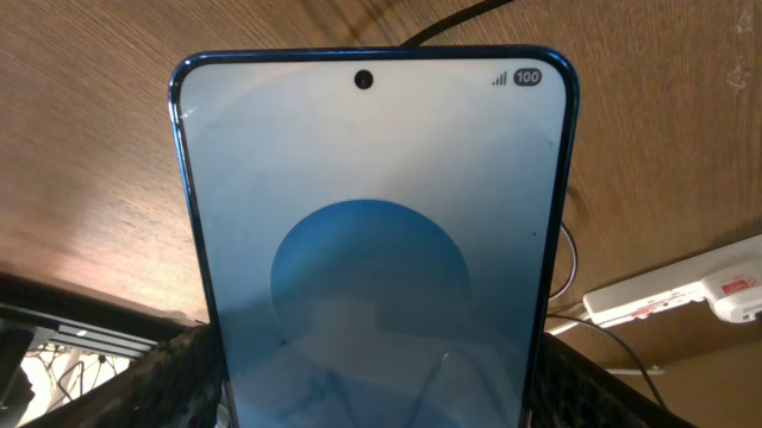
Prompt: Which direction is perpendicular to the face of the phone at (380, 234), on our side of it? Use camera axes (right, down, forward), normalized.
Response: [-0.06, 0.35, -0.93]

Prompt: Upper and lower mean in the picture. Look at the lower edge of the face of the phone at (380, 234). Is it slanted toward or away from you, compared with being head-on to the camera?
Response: Away.

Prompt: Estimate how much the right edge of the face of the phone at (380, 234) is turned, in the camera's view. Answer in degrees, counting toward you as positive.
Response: 4

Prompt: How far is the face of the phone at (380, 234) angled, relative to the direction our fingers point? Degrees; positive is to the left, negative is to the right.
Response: 4

